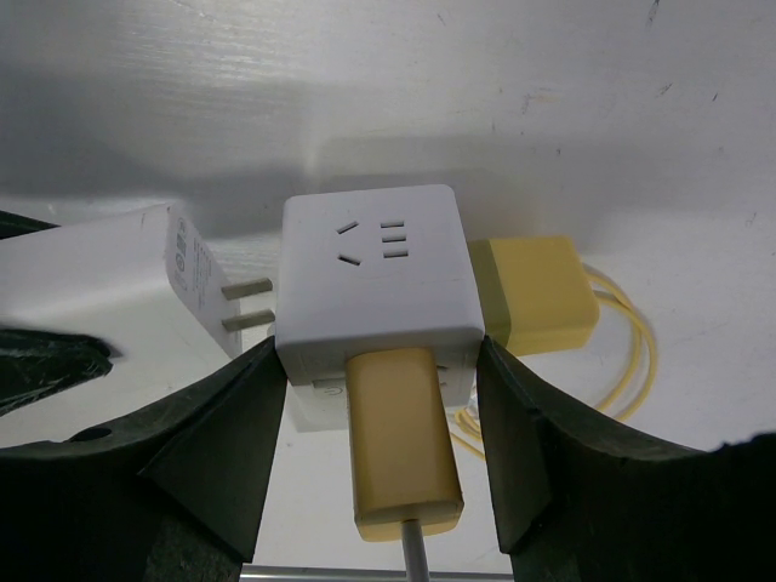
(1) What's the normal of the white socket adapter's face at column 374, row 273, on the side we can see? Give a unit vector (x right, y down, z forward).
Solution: x=-0.05, y=-0.57, z=-0.82
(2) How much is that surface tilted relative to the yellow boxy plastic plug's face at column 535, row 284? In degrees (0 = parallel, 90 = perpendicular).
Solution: 1 deg
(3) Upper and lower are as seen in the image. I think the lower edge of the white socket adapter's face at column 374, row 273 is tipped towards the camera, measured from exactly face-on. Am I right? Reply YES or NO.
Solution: YES
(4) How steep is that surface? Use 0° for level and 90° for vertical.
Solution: 68 deg
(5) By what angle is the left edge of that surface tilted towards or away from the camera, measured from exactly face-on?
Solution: away from the camera by 5 deg
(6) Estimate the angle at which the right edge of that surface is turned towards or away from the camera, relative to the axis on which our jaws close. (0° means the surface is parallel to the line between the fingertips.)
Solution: towards the camera by 1 deg
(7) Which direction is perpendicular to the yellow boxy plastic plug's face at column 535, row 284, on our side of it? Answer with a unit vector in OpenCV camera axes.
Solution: x=-0.06, y=-0.56, z=-0.83
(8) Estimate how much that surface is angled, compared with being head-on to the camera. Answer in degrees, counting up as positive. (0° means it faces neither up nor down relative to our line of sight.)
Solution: 35
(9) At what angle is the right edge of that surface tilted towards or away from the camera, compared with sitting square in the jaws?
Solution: towards the camera by 2 deg
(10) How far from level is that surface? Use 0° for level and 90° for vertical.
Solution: 67 deg
